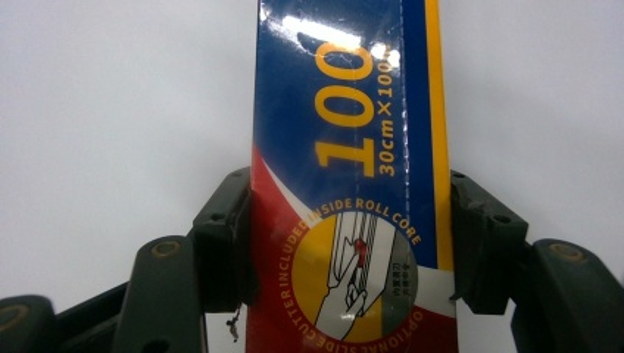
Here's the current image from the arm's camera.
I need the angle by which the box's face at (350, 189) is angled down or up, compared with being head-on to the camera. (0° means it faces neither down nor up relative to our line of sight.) up by 8°
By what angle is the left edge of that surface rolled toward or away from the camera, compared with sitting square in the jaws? away by 1°
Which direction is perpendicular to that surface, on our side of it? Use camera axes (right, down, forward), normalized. x=-0.01, y=-0.17, z=-0.99
